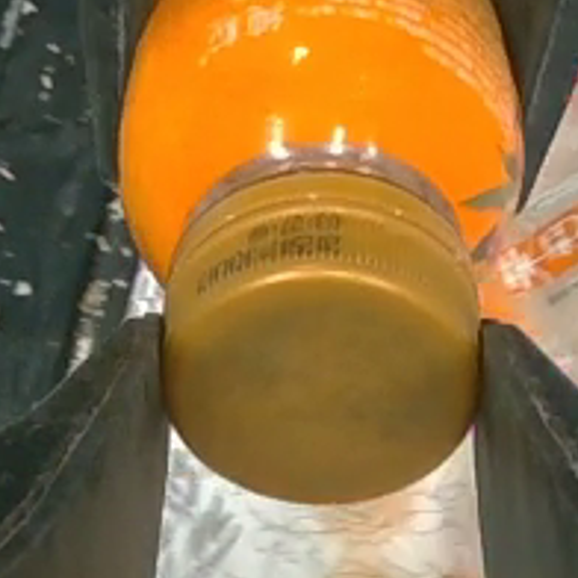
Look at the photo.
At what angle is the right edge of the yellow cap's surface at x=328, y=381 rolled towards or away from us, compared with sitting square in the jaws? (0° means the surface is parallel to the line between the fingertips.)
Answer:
0°
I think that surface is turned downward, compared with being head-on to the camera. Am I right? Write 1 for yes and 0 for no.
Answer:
1
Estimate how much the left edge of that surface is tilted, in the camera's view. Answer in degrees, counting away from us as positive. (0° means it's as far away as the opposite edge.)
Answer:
1
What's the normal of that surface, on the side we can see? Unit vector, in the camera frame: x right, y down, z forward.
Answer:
(-0.05, 0.52, -0.85)
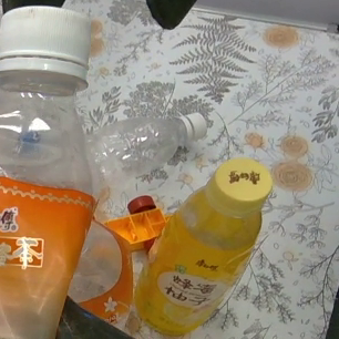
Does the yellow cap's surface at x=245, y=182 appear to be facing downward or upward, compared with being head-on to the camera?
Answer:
upward
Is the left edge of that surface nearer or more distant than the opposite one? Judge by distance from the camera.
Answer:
nearer
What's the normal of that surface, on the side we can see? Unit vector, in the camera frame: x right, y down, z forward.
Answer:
(0.17, -0.55, -0.82)
